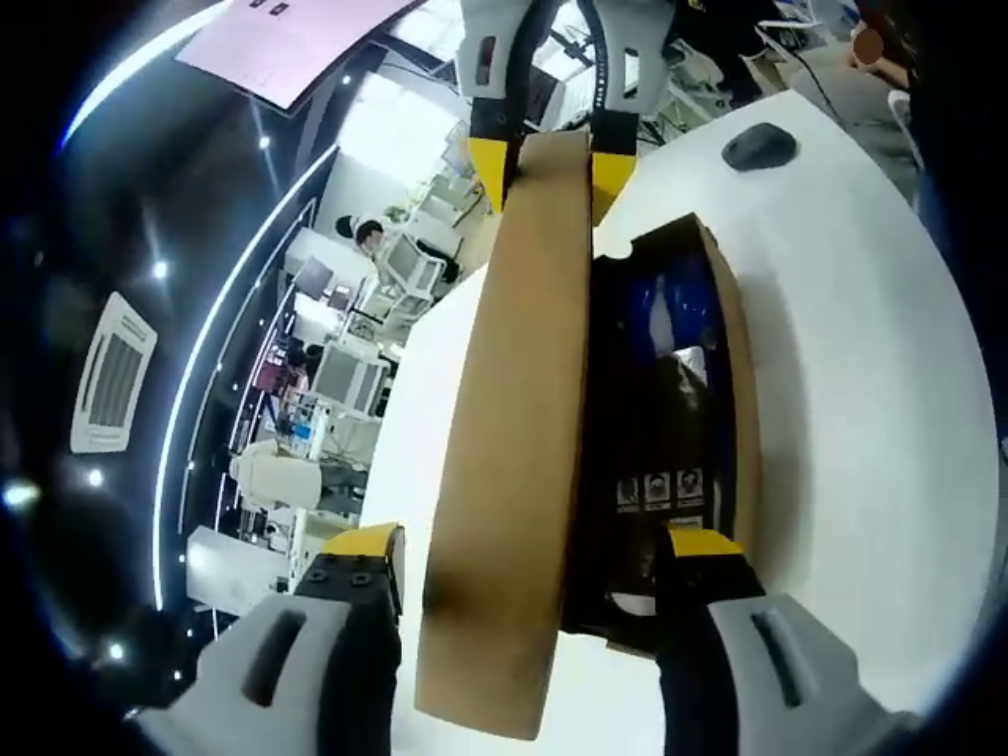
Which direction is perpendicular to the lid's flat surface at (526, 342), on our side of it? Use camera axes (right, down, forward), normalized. (-0.23, -0.39, -0.89)
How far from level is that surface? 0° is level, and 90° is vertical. 39 deg
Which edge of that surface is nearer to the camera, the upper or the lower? Lower
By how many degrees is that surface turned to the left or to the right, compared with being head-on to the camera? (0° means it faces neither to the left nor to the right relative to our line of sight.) Left by 11 deg
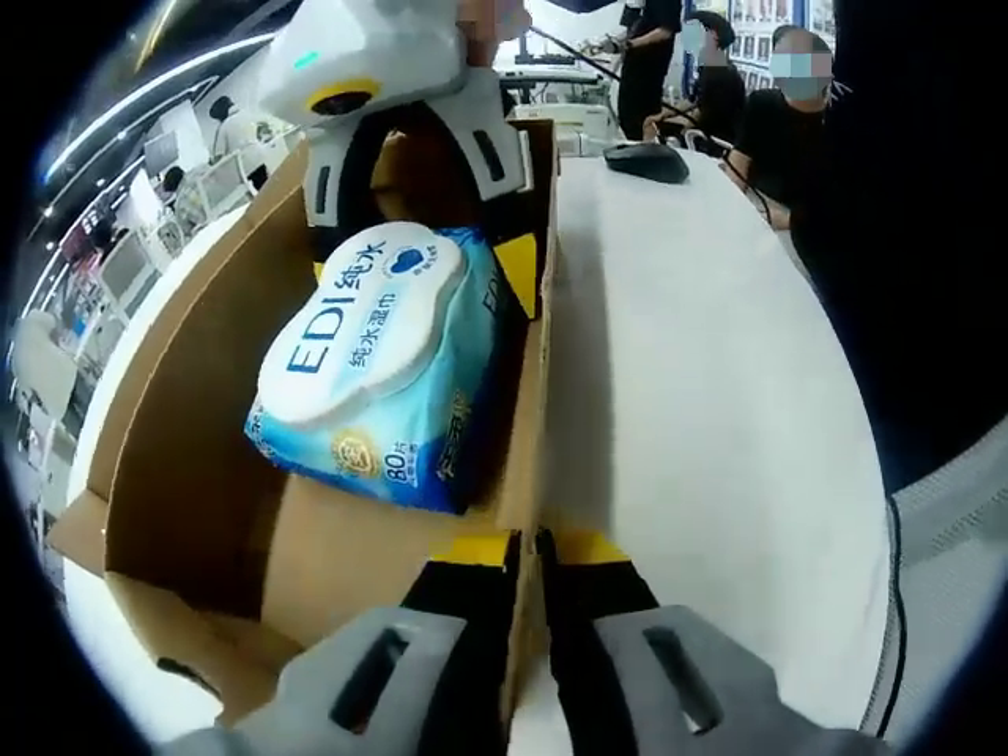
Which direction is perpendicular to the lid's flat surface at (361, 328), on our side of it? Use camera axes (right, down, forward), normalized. (-0.06, -0.51, -0.86)
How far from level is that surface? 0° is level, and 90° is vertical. 4 deg
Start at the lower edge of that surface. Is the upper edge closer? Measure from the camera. No
